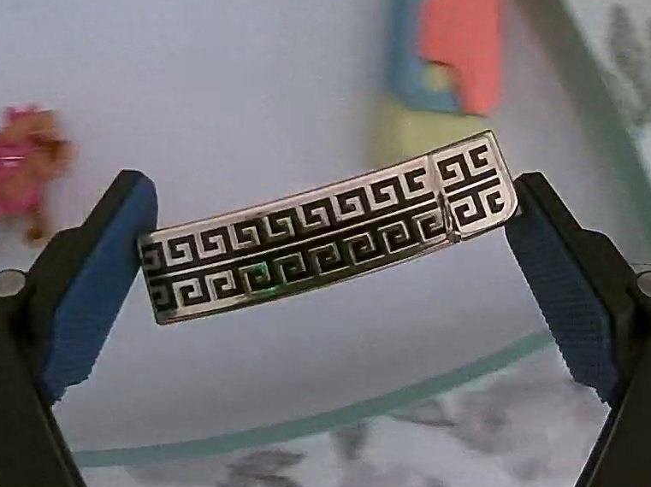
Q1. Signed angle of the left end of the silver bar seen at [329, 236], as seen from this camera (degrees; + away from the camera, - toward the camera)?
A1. -1

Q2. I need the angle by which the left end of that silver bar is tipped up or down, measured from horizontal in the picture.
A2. Down by 18°.

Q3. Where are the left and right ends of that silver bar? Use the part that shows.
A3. [146, 286] and [508, 169]

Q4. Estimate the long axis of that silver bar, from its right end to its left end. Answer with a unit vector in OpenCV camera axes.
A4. x=-0.95, y=0.31, z=0.00

